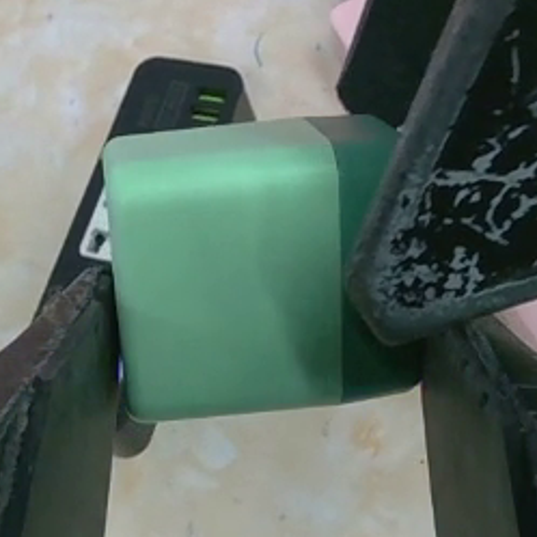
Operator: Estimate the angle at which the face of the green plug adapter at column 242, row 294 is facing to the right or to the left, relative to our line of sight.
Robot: 7° right
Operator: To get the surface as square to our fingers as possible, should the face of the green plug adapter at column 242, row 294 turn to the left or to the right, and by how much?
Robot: Turn it 9° left
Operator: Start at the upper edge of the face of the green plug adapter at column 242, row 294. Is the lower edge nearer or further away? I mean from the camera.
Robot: Further away
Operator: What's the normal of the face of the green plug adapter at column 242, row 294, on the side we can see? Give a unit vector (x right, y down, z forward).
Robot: x=0.13, y=0.38, z=-0.92
